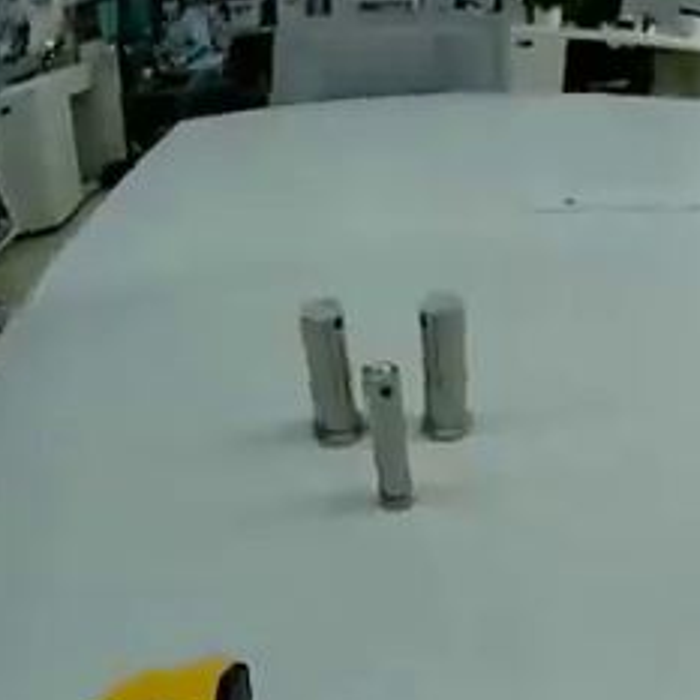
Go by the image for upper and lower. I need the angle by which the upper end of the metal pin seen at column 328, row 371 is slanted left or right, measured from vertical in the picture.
8° left

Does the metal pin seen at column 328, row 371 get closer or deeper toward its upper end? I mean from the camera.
Closer

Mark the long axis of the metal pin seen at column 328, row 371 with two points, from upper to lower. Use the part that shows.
column 319, row 298 and column 340, row 444

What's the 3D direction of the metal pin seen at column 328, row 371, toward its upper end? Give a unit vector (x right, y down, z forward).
[-0.10, -0.84, -0.53]

